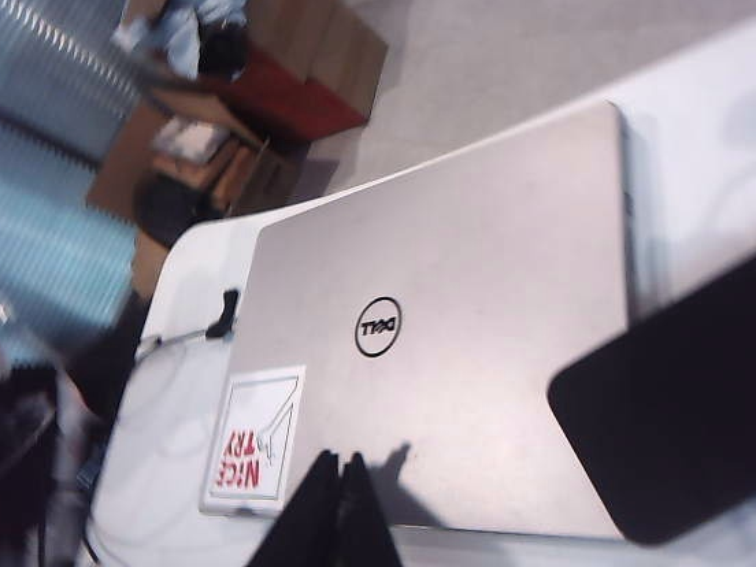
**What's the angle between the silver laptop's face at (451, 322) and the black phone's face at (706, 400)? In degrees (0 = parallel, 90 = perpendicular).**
8 deg

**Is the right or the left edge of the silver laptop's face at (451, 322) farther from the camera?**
the left edge

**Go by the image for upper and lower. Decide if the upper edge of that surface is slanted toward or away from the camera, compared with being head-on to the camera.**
away from the camera

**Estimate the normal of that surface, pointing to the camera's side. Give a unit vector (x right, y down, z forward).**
x=-0.67, y=-0.35, z=-0.65

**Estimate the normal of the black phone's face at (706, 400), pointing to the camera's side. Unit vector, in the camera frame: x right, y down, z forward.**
x=-0.56, y=-0.37, z=-0.74

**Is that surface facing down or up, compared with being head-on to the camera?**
up

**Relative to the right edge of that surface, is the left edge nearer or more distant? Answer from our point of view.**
more distant

